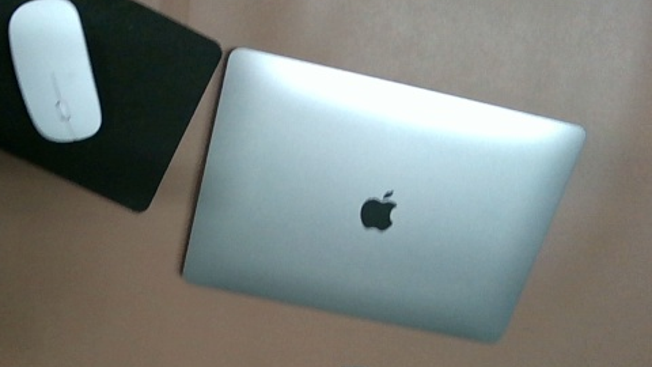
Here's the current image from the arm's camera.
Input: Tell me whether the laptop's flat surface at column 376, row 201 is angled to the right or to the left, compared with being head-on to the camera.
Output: To the right.
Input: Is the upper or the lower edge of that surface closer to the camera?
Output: The upper edge.
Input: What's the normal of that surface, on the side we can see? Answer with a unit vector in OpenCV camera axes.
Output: x=0.17, y=0.29, z=-0.94
